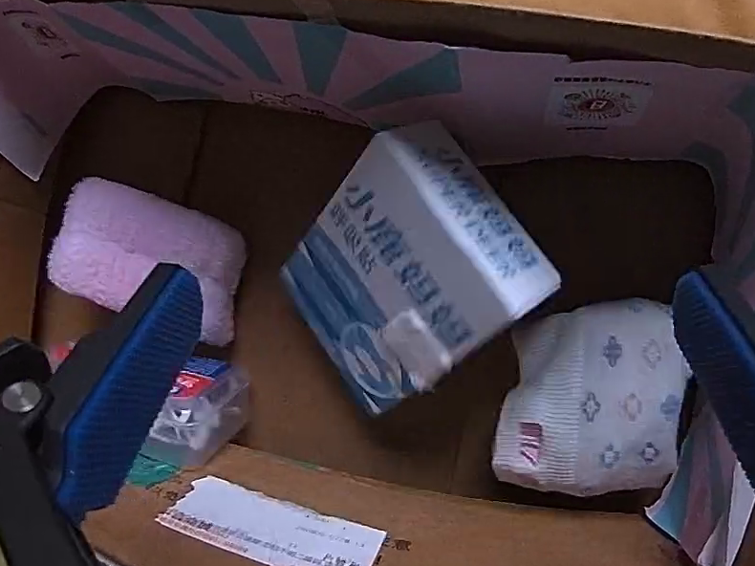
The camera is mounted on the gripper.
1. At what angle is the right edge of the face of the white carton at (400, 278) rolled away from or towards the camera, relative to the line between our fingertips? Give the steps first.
Normal (right, down, forward): x=-0.50, y=0.12, z=-0.86
Line between the fingertips: x=1.00, y=0.02, z=-0.09
Result: 25 degrees towards
